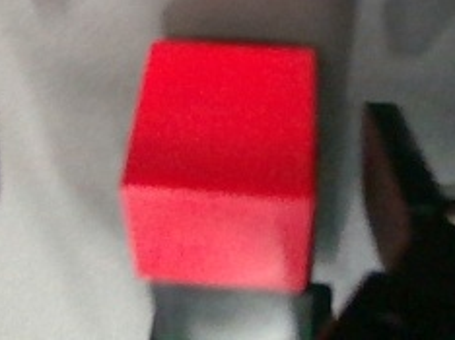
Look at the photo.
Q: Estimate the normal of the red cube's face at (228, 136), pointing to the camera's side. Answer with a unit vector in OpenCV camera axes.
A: (-0.01, -0.50, -0.87)
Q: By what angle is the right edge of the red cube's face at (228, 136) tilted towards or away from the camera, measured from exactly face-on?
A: 1° towards.
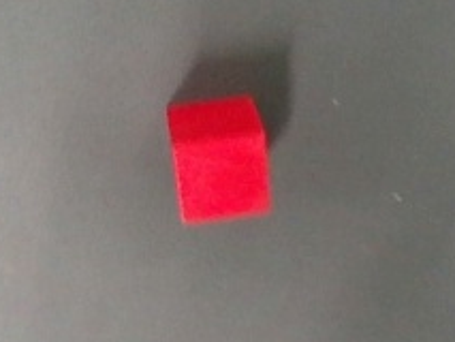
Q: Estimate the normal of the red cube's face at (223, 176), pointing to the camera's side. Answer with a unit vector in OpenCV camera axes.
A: (0.04, 0.34, -0.94)
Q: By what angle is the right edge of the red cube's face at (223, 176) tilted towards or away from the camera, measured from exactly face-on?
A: 2° away.
